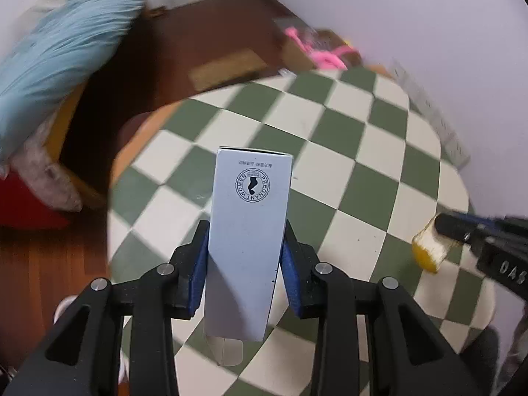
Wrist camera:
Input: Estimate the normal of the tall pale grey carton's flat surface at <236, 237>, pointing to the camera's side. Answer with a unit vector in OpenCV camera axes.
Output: (0.00, 0.12, -0.99)
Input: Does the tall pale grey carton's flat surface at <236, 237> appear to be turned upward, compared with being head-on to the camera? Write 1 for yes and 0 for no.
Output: 0
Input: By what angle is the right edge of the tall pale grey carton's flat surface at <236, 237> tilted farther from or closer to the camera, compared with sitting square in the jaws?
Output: 6 deg closer
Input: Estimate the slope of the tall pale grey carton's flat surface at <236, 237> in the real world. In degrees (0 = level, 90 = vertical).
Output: 28 deg
